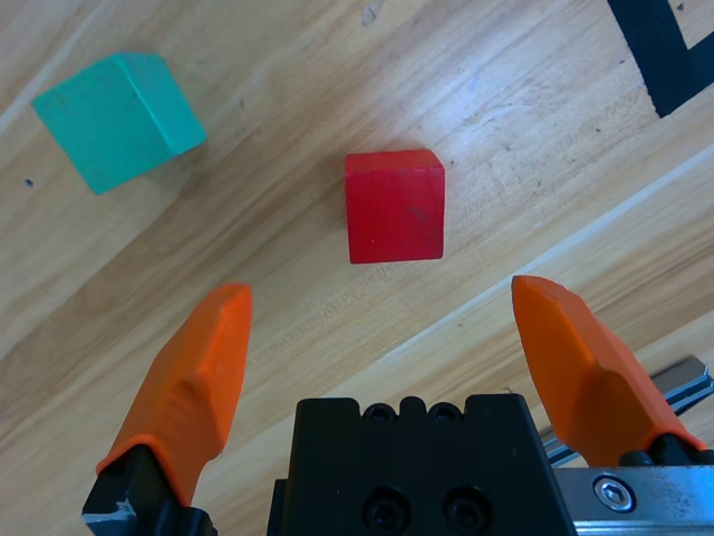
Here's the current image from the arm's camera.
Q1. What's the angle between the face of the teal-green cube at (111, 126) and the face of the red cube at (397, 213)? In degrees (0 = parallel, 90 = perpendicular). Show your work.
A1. Normal (right, down, forward): (0.01, 0.41, -0.91)
Other normal: (0.01, 0.42, -0.91)
Result: 1°.

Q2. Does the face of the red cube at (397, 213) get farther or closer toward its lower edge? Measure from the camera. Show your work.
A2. Normal (right, down, forward): (0.01, 0.42, -0.91)
Result: Farther.

